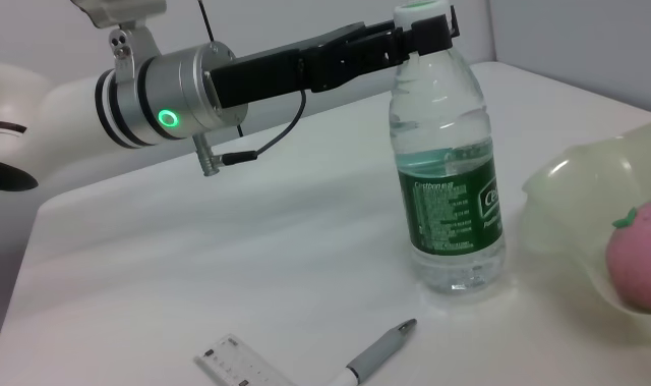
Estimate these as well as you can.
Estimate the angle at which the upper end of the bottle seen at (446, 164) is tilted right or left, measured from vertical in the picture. 9° left
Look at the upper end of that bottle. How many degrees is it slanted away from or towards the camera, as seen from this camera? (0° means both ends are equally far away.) 17° towards
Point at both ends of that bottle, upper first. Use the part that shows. (427, 39) and (465, 292)
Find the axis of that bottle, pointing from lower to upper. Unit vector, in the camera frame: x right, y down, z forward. [-0.19, -0.94, -0.29]
